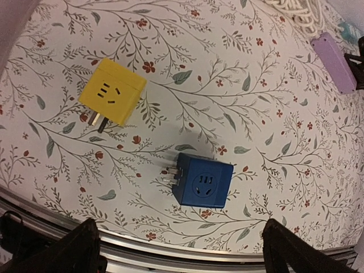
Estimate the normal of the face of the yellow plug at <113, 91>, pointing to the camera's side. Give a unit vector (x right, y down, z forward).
[0.23, 0.02, -0.97]
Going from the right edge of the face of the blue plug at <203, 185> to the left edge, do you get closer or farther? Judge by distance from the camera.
Closer
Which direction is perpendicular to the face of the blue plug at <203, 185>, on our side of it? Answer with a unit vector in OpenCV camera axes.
[0.24, 0.01, -0.97]
